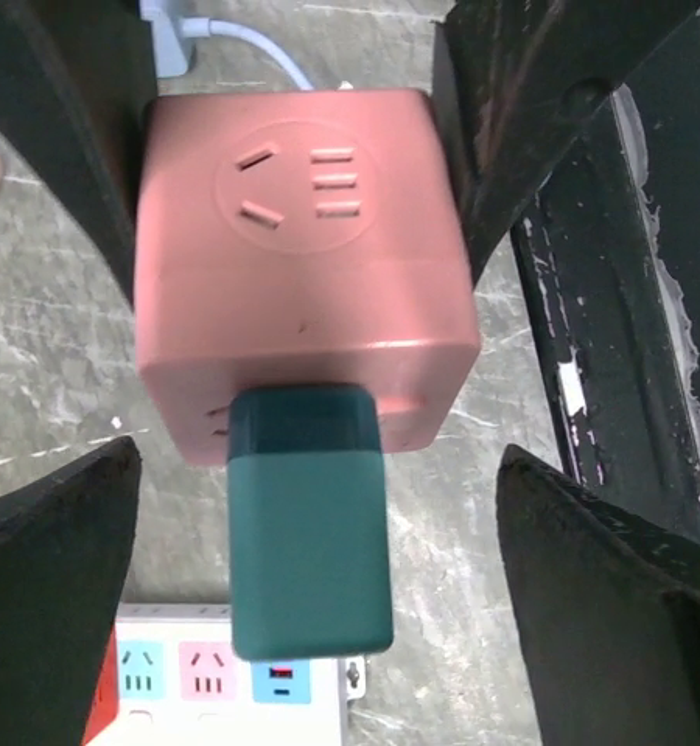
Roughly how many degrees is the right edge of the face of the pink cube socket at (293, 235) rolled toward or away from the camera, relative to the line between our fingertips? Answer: 2° away.
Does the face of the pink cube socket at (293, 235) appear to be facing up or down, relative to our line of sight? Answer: Up.
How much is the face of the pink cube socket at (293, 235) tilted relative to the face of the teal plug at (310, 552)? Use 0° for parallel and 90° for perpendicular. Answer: 3°.
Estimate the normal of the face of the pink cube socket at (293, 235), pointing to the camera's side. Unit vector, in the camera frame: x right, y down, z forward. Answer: [0.05, -0.37, -0.93]
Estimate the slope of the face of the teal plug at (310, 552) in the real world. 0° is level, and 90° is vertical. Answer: 22°.
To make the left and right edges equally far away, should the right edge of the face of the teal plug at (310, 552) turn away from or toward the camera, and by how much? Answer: Turn it 1° toward the camera.
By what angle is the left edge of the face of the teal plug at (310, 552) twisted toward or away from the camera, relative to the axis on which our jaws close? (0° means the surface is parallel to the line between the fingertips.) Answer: 3° toward.
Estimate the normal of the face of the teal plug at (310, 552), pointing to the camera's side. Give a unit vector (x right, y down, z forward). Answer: [0.07, -0.33, -0.94]
